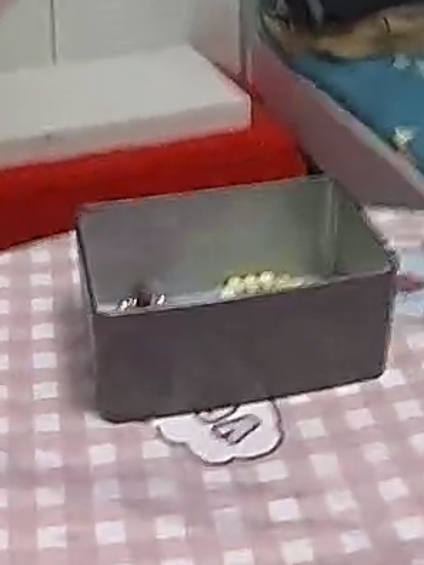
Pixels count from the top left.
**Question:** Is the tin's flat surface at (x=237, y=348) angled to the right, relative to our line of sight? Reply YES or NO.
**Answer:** YES

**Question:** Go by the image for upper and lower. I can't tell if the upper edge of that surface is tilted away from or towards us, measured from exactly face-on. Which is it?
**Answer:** towards

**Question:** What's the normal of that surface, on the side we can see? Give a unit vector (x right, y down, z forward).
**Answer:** [0.22, 0.57, -0.79]

